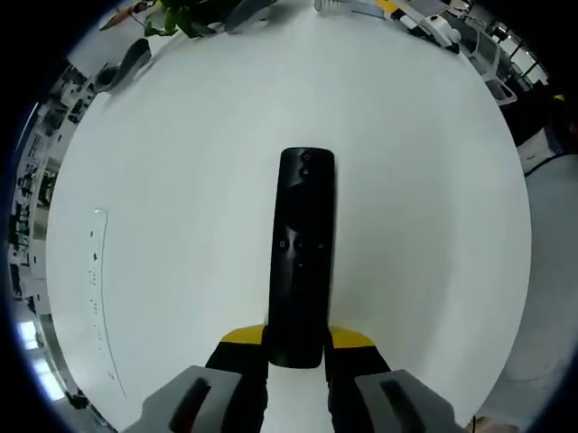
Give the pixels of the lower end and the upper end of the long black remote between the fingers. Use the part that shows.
<295, 367> and <306, 147>
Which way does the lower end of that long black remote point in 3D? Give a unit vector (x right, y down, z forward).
x=-0.06, y=0.98, z=-0.20
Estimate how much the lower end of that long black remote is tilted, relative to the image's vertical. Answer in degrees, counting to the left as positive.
3
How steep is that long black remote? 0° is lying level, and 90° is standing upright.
1 degree.
